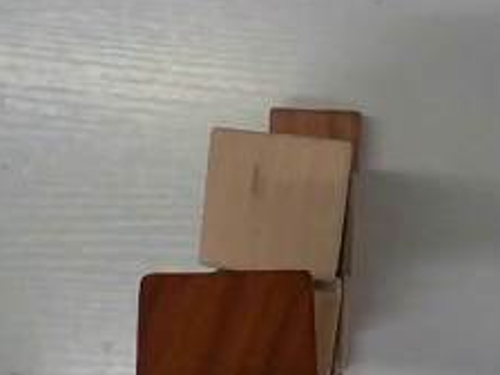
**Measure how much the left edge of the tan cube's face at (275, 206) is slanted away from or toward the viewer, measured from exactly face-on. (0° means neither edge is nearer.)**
6° away from the viewer.

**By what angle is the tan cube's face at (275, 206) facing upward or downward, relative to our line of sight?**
0°.

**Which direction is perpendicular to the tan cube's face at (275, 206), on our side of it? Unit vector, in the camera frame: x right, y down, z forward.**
(-0.13, -0.02, -0.99)

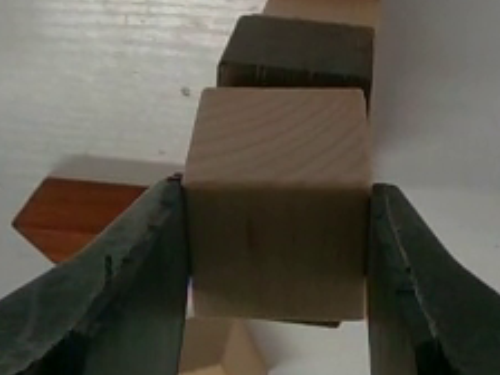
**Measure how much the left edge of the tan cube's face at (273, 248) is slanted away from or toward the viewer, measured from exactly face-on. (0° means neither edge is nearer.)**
6° away from the viewer.

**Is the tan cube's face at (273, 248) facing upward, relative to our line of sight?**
No.

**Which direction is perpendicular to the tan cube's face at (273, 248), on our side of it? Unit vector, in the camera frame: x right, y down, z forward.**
(-0.10, 0.53, -0.84)

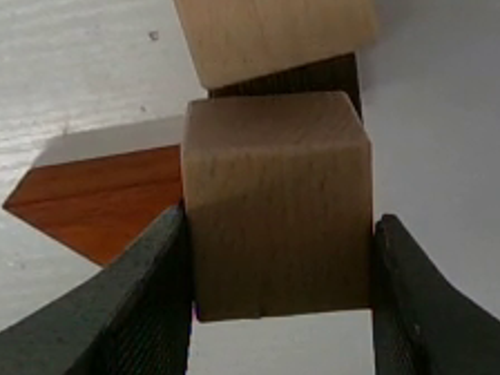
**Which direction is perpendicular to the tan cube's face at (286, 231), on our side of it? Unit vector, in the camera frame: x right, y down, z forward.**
(0.02, 0.39, -0.92)

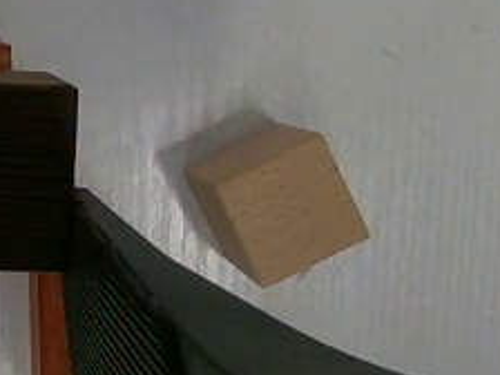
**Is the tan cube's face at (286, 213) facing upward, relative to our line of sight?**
No.

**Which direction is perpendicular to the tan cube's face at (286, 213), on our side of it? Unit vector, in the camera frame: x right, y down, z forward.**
(0.32, 0.19, -0.93)

